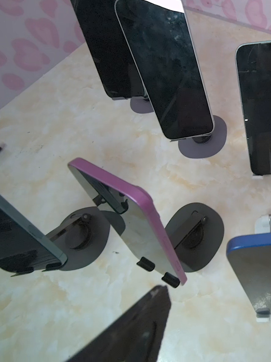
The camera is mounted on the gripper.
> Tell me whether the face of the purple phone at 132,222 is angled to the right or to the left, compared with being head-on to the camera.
To the left
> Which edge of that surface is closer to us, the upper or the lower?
The upper edge
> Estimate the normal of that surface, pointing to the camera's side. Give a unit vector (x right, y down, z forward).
x=-0.70, y=0.63, z=-0.33
